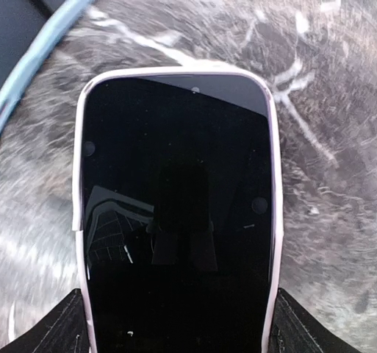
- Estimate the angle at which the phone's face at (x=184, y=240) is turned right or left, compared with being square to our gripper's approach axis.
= 1 deg right
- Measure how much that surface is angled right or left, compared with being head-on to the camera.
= 3 deg right
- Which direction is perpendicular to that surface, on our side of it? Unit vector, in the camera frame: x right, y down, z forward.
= [0.06, -0.11, -0.99]
